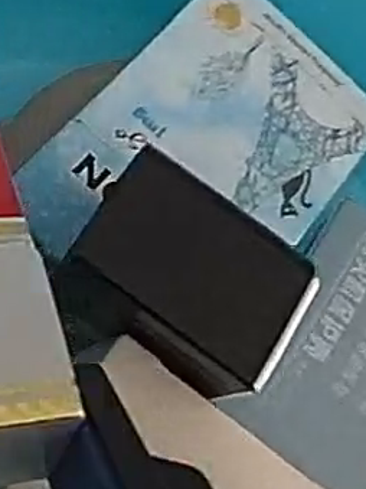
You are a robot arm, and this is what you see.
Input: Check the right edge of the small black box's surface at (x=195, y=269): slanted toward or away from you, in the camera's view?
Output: away
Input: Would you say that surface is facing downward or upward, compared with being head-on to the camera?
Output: up
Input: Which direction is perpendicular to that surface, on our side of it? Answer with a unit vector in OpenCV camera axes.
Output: [0.28, -0.24, -0.93]
